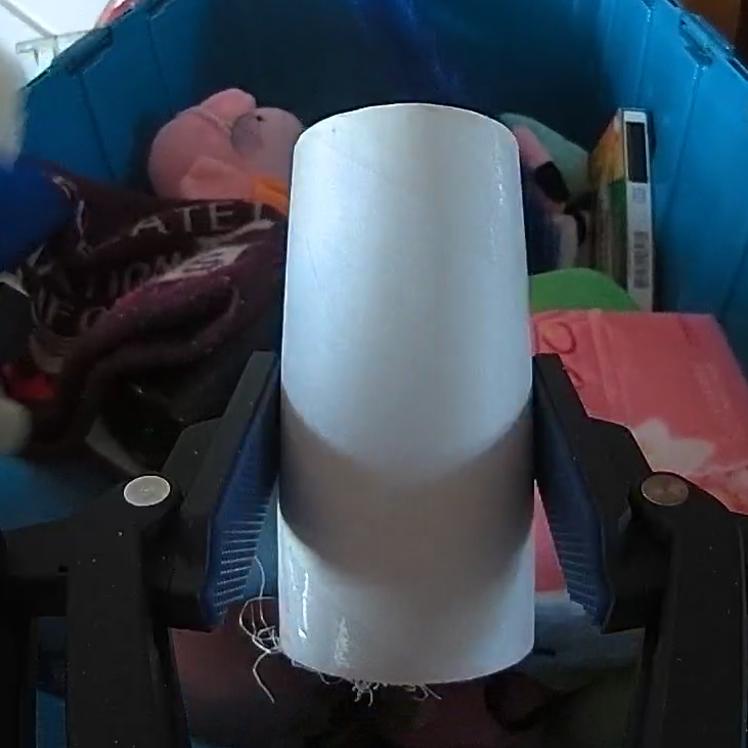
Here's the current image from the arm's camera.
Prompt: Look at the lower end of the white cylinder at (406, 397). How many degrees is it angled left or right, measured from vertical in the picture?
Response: right by 1 degree

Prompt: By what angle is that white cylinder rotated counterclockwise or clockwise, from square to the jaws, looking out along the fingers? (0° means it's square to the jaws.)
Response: counterclockwise by 2 degrees

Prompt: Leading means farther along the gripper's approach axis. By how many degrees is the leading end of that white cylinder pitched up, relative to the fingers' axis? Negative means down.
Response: 59

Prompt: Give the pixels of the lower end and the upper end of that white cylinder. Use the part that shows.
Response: (413, 684) and (399, 104)

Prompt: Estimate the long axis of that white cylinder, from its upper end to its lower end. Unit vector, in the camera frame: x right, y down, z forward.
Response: (0.02, 1.00, -0.01)

